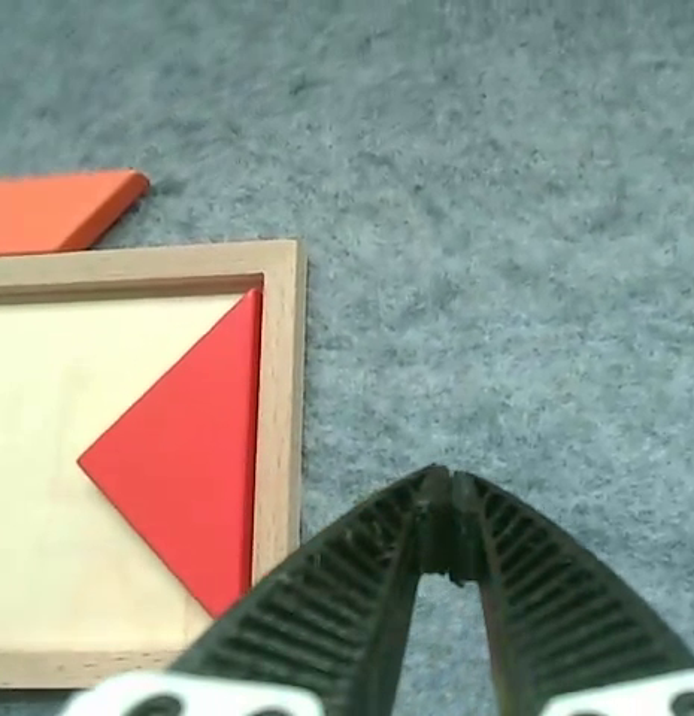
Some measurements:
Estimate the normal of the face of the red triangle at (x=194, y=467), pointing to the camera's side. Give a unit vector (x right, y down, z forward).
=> (-0.26, -0.22, -0.94)
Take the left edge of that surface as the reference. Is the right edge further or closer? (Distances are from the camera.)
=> closer
